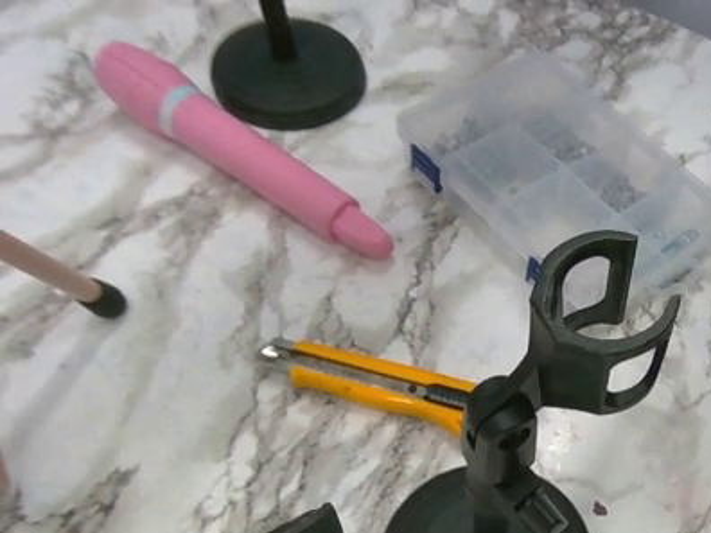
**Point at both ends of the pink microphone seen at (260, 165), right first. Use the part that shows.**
(391, 251) and (97, 57)

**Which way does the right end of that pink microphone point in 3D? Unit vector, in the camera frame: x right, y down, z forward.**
(0.75, 0.49, -0.44)

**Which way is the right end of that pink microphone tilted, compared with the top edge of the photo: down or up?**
down

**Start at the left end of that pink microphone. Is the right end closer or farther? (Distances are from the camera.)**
closer

